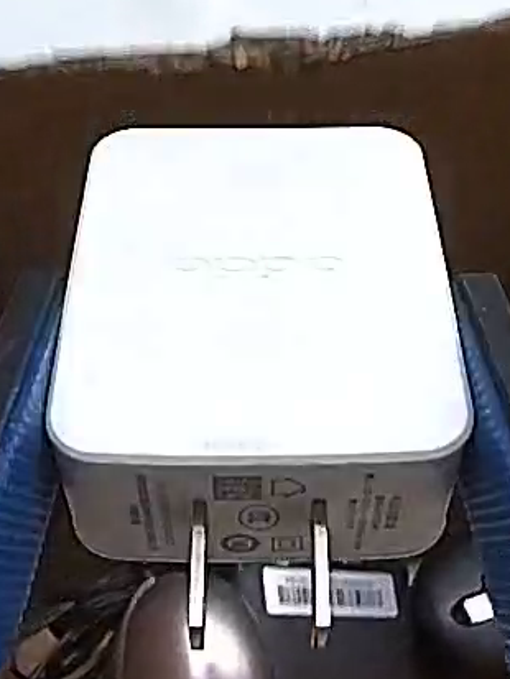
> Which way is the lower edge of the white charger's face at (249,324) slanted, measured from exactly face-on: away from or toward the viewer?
Toward.
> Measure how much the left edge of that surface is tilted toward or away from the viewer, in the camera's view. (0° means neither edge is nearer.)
1° toward.
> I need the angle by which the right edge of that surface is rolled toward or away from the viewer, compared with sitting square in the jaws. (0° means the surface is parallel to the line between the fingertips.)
1° away.
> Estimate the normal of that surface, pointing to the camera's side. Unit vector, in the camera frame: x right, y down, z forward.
x=0.02, y=-0.59, z=-0.81
